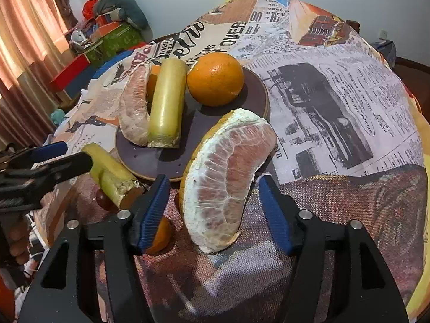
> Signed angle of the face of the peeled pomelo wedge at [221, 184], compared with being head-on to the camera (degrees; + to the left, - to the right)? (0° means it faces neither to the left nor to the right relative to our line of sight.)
-21
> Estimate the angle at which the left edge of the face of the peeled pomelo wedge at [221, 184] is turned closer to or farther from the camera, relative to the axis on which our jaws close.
closer by 18°
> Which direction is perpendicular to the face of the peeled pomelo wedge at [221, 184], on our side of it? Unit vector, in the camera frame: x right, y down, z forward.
[0.32, -0.11, -0.94]
